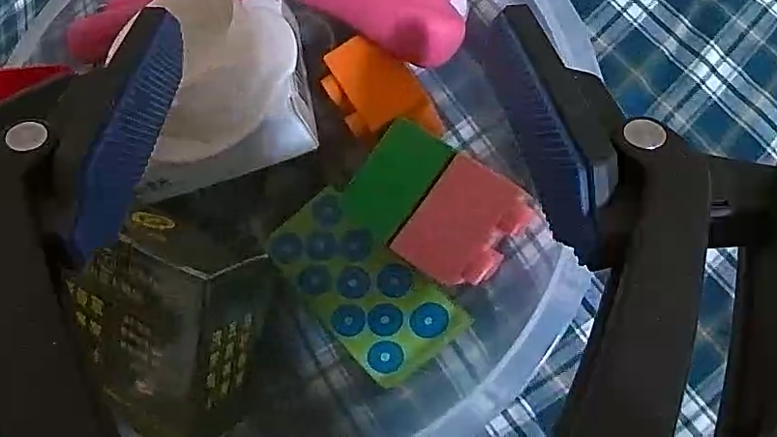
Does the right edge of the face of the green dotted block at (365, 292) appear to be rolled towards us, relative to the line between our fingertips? yes
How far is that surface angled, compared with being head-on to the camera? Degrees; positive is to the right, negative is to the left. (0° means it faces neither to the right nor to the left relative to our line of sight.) -19
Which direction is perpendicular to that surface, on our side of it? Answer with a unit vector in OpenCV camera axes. (-0.29, -0.20, -0.94)
